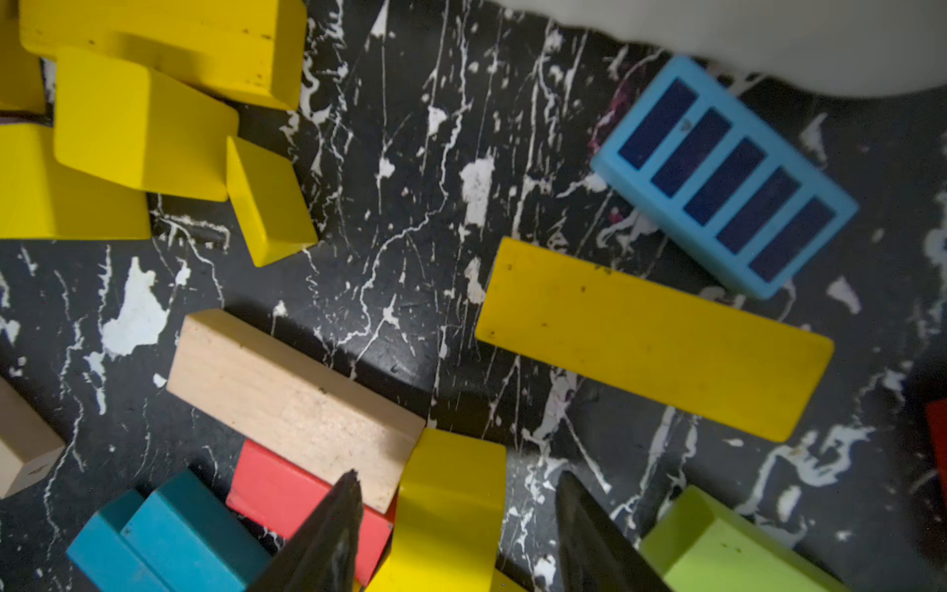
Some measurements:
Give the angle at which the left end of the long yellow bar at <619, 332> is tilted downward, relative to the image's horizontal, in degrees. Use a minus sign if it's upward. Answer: -19
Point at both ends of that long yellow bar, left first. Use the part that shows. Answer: <487, 288> and <815, 398>
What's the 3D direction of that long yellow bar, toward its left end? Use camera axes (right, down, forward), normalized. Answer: [-0.95, -0.30, 0.05]
